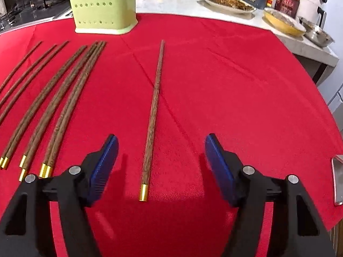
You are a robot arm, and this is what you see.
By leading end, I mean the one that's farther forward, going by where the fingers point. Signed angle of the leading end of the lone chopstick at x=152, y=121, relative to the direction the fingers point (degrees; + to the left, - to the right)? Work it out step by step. Ends: upper x=163, y=40; lower x=143, y=201
Axis, lower to upper (right, down, forward): [0.04, -0.85, 0.52]
Fingers: [-0.06, -0.44, 0.90]
Result: -5
